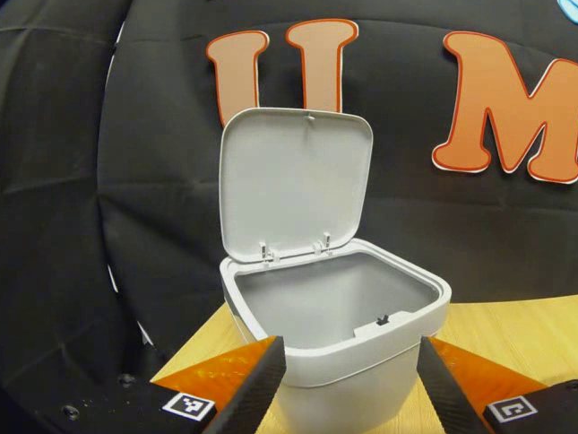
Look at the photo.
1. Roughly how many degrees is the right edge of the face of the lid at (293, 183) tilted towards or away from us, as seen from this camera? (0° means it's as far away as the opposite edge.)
27° away
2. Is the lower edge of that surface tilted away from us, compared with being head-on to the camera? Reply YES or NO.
YES
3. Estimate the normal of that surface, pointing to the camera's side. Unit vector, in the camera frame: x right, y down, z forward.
(0.43, 0.40, -0.81)
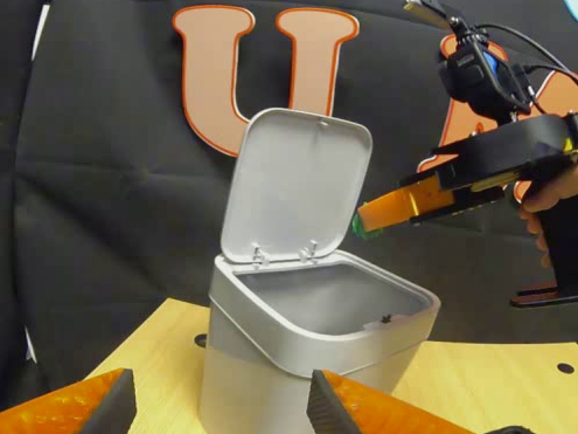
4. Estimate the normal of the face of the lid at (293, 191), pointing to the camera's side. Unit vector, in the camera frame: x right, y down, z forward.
(0.58, 0.42, -0.70)
